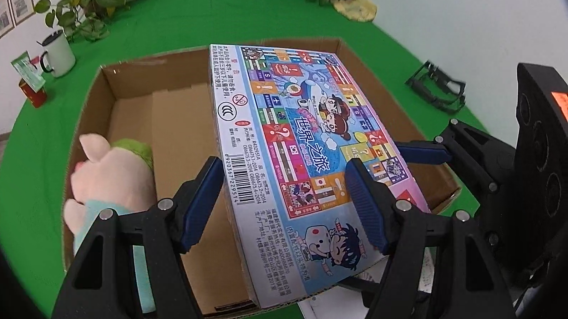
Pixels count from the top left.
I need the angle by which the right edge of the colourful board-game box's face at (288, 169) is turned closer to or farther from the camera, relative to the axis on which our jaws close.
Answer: Farther from the camera by 14 degrees.
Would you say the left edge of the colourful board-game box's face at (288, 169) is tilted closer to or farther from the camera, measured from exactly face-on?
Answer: Closer to the camera.
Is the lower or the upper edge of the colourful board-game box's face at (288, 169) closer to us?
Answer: The lower edge.
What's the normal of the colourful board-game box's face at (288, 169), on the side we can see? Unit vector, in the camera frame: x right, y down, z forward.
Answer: [0.25, -0.37, -0.89]
